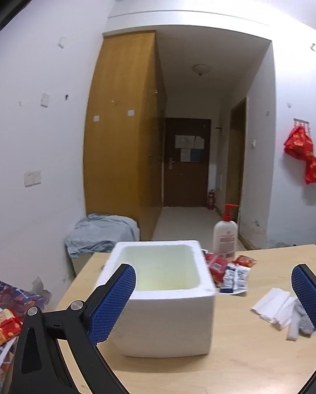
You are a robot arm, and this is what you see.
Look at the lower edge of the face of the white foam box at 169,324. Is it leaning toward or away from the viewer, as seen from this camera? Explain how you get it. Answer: Normal (right, down, forward): (-0.07, 0.20, -0.98)
Result: away
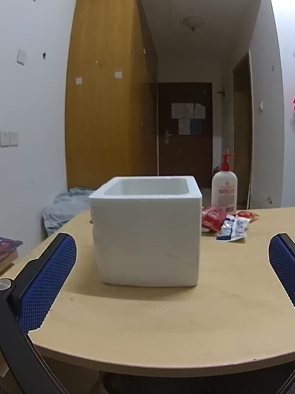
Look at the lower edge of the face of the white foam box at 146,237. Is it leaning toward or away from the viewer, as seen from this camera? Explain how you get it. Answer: Normal (right, down, forward): (-0.09, 0.26, -0.96)
Result: away
